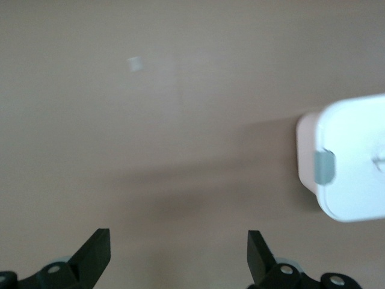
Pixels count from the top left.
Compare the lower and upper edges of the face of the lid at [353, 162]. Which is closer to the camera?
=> The upper edge
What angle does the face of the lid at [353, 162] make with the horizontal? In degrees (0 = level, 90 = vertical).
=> 1 degree
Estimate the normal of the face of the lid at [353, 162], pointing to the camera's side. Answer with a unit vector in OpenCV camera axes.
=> x=0.07, y=0.18, z=-0.98
